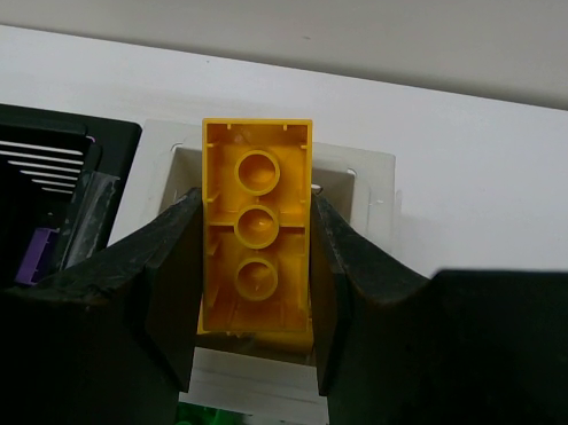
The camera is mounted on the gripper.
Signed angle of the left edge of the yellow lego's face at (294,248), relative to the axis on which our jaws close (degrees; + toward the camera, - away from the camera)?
1
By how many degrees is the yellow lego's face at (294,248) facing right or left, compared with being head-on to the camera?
right by 3 degrees
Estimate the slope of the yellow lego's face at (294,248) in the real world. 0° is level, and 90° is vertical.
18 degrees
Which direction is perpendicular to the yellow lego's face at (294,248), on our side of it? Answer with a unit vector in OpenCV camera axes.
x=0.04, y=0.02, z=-1.00
